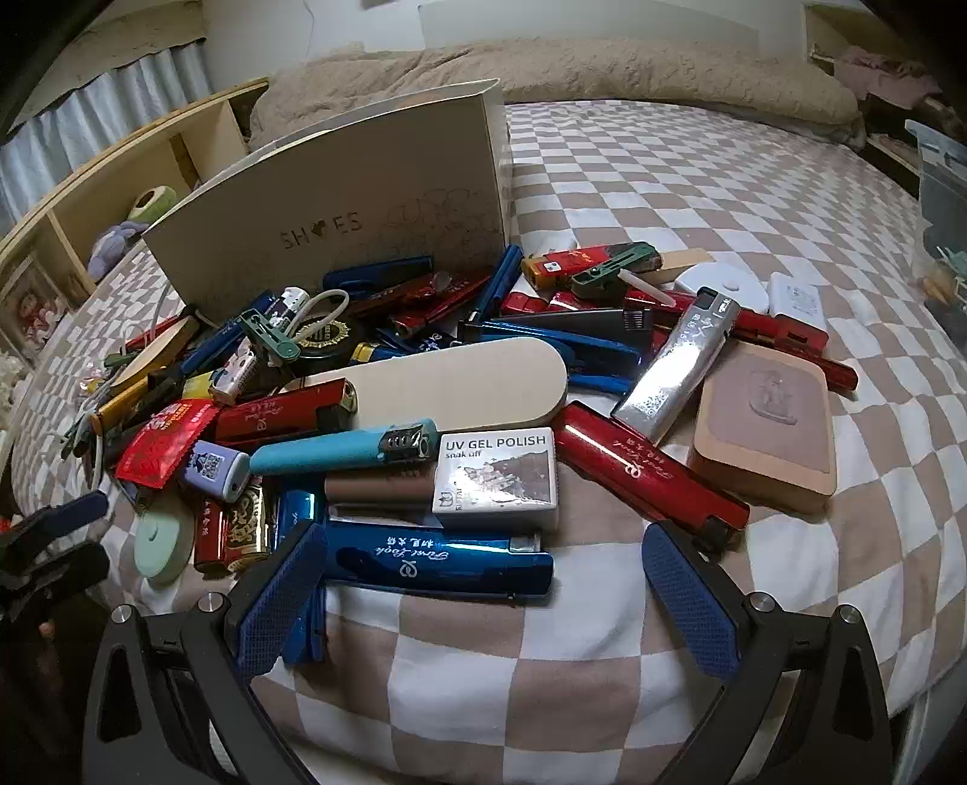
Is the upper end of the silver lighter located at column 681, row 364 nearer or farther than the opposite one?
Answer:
farther
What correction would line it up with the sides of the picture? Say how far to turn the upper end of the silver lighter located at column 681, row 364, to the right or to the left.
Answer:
turn it 32 deg left
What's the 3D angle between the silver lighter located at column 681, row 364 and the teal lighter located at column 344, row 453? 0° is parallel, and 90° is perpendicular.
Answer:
45 deg
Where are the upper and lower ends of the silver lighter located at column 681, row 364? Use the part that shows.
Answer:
column 723, row 292 and column 635, row 433
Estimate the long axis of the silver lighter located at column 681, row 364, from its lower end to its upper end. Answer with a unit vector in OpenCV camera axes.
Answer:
x=0.63, y=-0.77, z=0.10
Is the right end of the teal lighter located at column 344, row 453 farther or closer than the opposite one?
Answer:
closer
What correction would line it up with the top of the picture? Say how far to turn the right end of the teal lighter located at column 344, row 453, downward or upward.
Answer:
turn it 7 deg down
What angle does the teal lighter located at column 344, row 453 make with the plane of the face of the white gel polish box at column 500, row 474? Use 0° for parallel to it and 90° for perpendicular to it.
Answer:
5 deg
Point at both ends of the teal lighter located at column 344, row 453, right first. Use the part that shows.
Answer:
column 440, row 441 and column 248, row 463
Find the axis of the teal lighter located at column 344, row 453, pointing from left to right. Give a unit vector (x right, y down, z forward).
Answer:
x=0.97, y=-0.15, z=-0.21
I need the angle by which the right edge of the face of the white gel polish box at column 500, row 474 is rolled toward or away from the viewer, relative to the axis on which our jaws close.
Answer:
10 deg toward
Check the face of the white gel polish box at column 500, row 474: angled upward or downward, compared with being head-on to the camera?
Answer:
up
